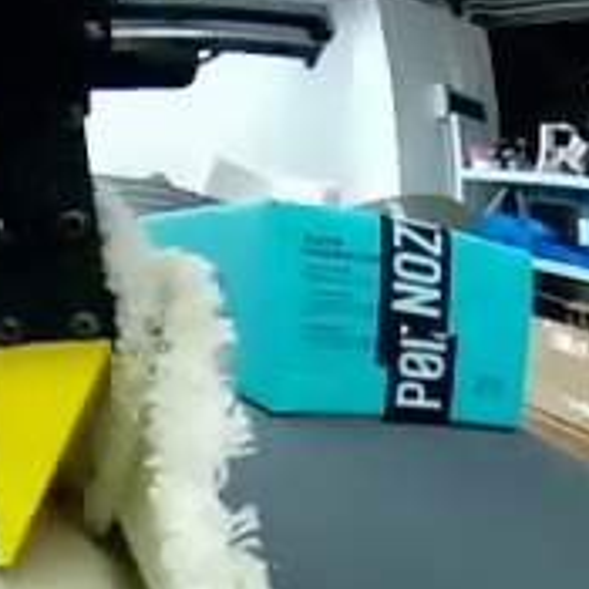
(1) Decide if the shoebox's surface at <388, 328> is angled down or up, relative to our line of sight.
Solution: down
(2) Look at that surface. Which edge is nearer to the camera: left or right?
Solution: the left edge
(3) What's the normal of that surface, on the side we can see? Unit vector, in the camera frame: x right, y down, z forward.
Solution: [0.43, 0.09, -0.90]
